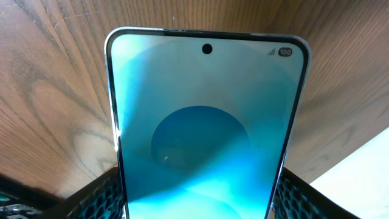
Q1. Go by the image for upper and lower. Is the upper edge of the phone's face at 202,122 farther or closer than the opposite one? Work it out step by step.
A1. Normal (right, down, forward): (-0.05, 0.34, -0.94)
Result: closer

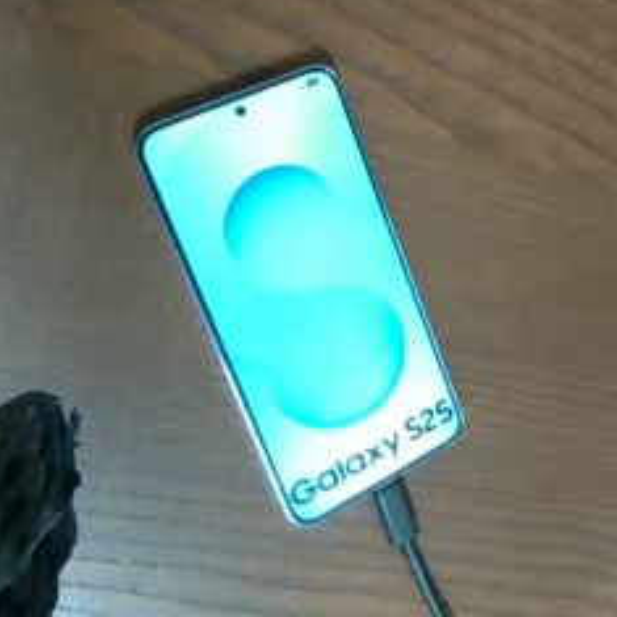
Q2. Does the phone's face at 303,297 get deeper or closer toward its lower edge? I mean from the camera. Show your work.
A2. Normal (right, down, forward): (0.28, 0.21, -0.94)
Result: deeper

